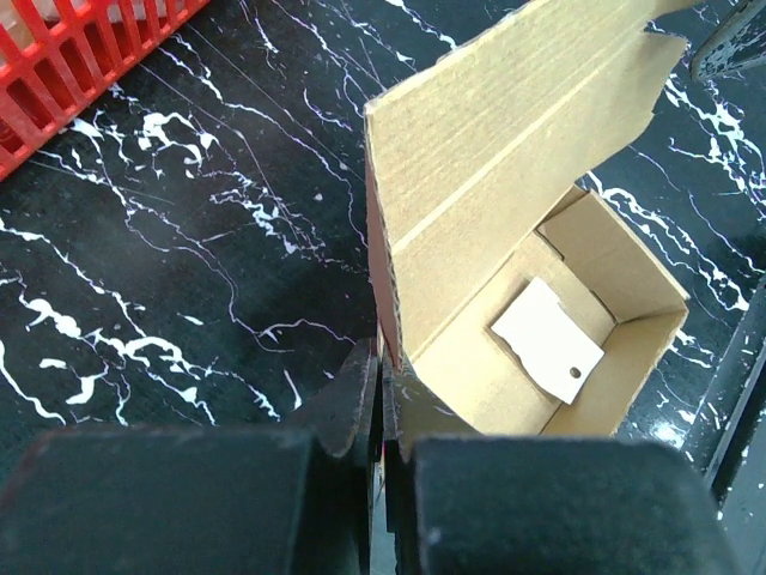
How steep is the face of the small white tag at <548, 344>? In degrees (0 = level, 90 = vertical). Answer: 1°
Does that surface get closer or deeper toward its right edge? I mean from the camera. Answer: Deeper
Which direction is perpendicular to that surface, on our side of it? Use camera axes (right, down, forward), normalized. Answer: (0.23, -0.23, -0.95)
